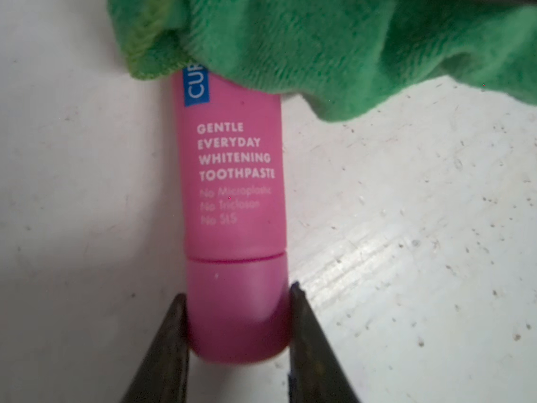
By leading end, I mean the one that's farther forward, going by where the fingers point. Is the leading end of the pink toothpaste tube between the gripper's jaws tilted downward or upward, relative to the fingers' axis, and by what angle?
59° up.

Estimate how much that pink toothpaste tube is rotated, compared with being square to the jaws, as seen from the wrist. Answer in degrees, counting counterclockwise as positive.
4

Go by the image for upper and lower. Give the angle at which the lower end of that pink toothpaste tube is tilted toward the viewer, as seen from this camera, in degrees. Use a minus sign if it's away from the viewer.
-10

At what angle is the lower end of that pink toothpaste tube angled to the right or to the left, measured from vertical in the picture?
3° right.

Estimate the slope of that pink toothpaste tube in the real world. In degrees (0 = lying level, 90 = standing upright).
3°.

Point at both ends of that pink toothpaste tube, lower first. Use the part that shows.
242,363 and 226,63

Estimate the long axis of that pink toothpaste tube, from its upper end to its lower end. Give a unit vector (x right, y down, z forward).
[0.05, 0.99, 0.15]

